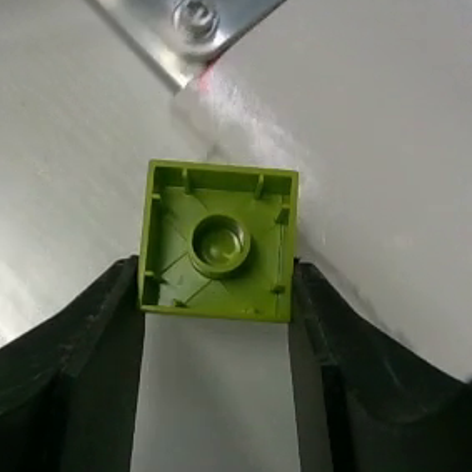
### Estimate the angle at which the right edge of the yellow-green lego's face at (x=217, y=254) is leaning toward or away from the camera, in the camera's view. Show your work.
Normal (right, down, forward): [0.04, -0.15, -0.99]
Result: 1 deg away

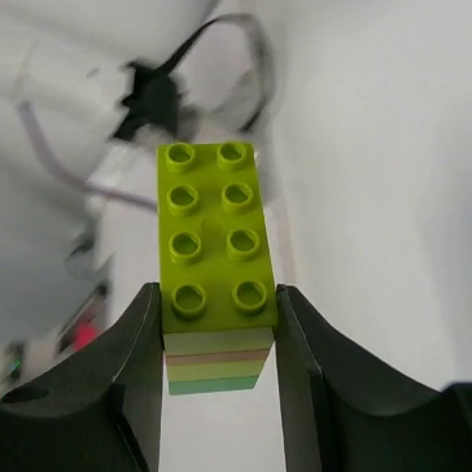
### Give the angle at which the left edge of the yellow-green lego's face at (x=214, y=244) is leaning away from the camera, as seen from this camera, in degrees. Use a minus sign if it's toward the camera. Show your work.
Normal (right, down, forward): [0.04, -0.56, -0.83]
Result: 0

